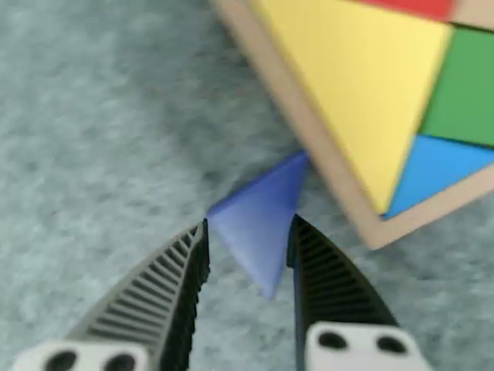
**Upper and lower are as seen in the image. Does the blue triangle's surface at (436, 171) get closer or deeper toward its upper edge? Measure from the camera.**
closer

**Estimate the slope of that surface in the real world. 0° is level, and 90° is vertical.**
4°

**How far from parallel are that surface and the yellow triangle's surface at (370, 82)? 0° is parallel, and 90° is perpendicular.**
4°

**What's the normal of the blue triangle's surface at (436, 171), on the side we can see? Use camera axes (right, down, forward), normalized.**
[-0.05, 0.35, -0.94]

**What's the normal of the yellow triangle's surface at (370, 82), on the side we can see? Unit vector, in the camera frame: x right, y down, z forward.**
[-0.12, 0.33, -0.93]

